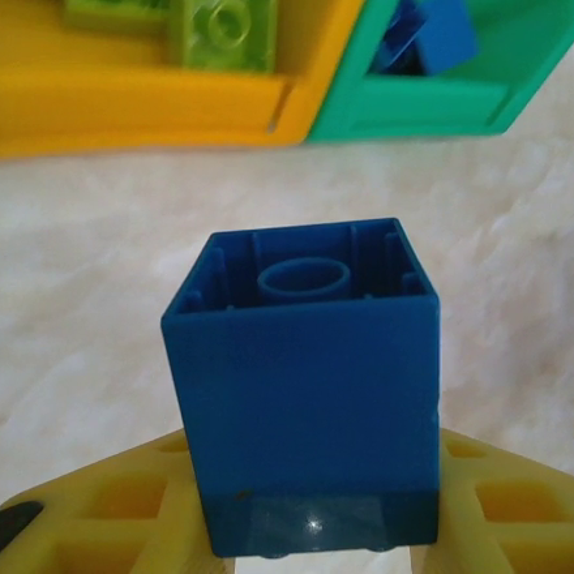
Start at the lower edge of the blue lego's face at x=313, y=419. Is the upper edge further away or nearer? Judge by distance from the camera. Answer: nearer
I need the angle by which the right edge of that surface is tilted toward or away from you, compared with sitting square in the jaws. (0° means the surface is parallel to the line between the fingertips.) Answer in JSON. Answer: {"direction": "away", "degrees": 1}
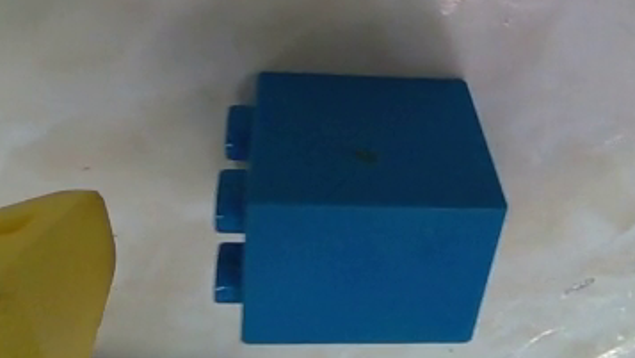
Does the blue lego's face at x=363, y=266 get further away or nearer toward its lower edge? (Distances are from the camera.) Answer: further away
